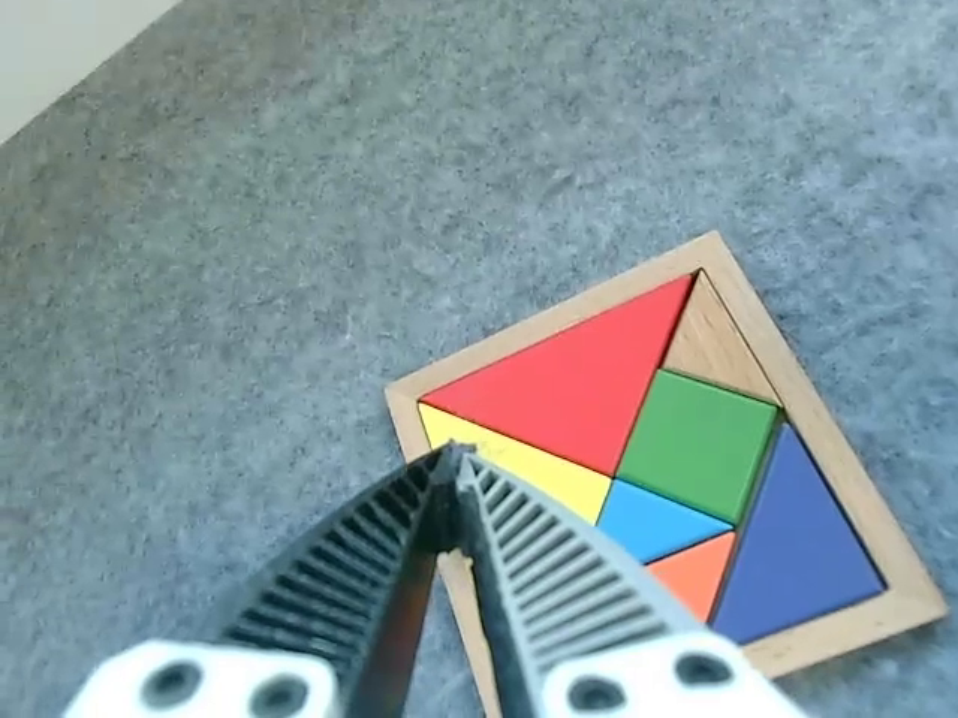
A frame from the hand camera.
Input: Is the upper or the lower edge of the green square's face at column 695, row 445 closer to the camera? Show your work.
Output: Normal (right, down, forward): [-0.26, -0.32, -0.91]
Result: Lower.
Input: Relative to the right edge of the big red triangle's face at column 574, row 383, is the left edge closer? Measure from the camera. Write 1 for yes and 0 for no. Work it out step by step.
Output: Normal (right, down, forward): [-0.28, -0.33, -0.90]
Result: 0
